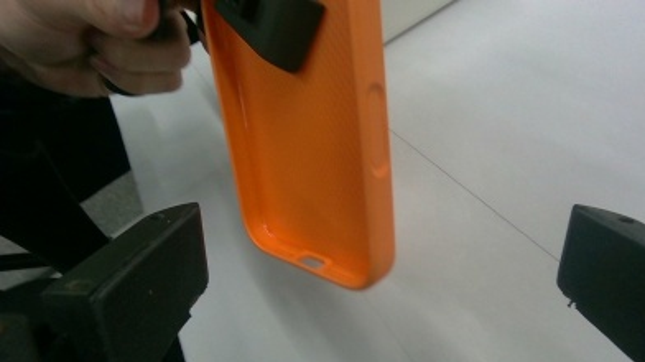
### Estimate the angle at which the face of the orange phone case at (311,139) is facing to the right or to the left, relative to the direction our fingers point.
42 degrees left

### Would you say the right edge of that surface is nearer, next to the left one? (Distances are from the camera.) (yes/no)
yes

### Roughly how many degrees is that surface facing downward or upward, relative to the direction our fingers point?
13 degrees down

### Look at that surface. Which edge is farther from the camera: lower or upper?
lower

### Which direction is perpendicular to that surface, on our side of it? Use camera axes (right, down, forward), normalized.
(-0.70, 0.36, -0.62)

